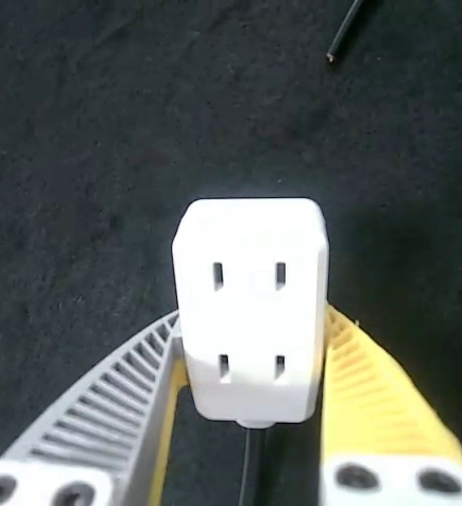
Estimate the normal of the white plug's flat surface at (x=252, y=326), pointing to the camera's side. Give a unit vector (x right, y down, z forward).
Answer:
(-0.12, 0.43, -0.89)
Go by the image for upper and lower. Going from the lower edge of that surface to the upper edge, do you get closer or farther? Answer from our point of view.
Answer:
closer
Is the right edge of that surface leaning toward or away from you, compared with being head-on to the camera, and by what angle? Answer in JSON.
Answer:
{"direction": "toward", "degrees": 5}
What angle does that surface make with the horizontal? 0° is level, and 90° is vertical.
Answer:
25°
